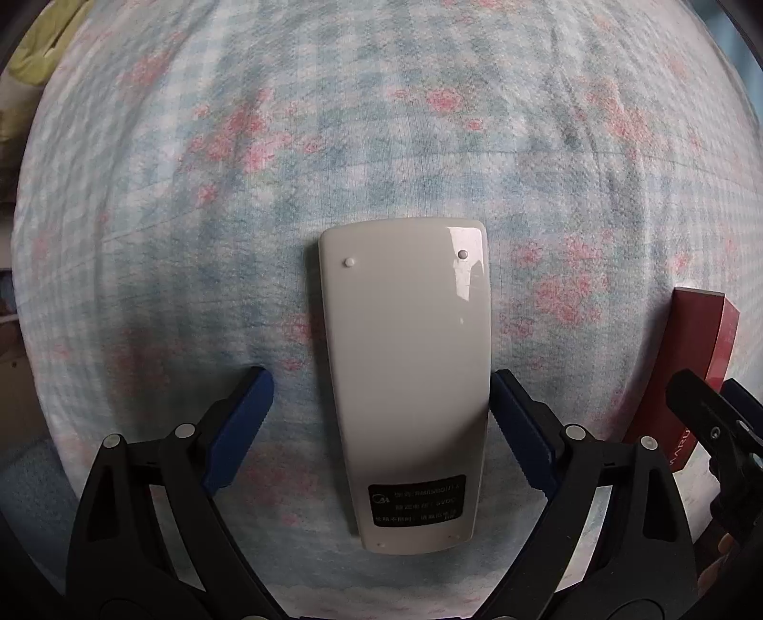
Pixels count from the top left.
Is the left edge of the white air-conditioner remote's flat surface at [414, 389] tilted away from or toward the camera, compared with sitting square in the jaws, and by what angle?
Away by 1 degree.
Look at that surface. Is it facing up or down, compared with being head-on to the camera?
Down.
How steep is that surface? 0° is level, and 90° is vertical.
1 degree.
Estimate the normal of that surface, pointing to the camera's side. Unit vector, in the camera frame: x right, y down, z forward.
[-0.01, 0.14, -0.99]
